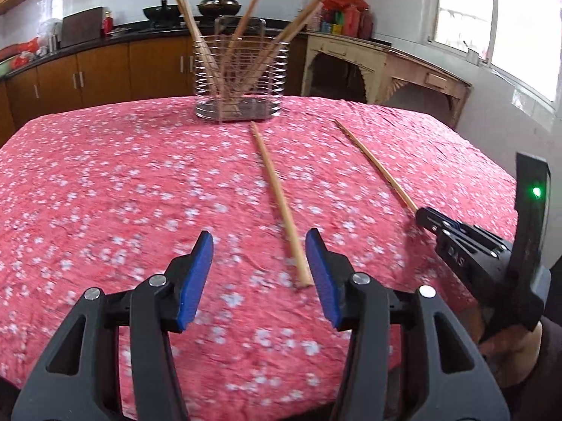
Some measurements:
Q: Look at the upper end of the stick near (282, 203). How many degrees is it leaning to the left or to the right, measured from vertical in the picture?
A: 19 degrees left
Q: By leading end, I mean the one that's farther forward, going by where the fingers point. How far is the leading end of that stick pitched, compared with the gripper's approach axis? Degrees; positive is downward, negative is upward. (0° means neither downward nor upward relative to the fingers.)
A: -22
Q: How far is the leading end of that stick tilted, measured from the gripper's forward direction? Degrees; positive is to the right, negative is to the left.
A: -10
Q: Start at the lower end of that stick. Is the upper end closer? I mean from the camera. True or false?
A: false
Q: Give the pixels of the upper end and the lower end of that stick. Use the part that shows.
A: (253, 121) and (309, 285)
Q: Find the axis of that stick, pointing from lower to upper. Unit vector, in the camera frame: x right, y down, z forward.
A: x=-0.23, y=-0.71, z=0.67
